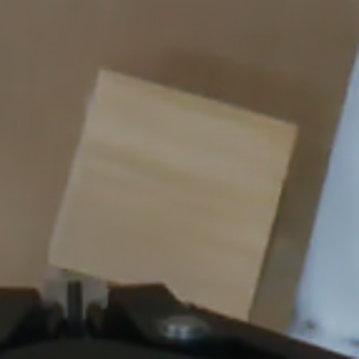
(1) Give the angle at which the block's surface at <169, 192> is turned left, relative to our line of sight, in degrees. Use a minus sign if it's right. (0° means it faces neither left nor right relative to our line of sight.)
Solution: -4
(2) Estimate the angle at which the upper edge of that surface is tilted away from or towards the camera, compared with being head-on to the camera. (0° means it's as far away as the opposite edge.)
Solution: towards by 7 degrees
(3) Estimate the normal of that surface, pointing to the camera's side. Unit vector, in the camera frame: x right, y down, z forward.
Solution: x=0.09, y=0.11, z=-0.99
